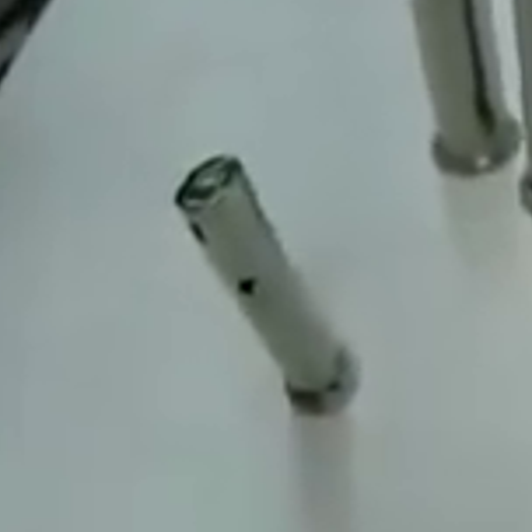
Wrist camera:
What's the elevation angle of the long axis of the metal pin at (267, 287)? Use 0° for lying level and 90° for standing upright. 89°.
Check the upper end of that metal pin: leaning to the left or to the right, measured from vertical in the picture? To the left.
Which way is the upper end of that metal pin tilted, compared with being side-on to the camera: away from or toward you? Toward me.
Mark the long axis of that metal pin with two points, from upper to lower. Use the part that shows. (197, 166) and (345, 403)
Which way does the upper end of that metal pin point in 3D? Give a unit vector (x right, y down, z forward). x=-0.42, y=-0.63, z=-0.66
